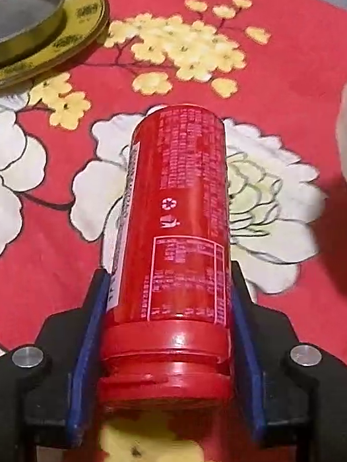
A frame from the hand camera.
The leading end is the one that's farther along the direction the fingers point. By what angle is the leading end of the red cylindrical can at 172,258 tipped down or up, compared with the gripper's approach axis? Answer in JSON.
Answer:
{"direction": "up", "degrees": 37}
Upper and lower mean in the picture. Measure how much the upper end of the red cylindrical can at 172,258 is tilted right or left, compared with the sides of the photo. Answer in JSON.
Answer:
{"direction": "right", "degrees": 3}
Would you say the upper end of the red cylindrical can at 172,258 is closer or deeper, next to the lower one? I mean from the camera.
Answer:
deeper
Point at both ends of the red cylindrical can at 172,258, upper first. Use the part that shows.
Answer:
181,105 and 162,410
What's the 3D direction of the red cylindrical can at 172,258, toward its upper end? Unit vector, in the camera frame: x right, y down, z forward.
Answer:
(0.05, -0.85, 0.52)
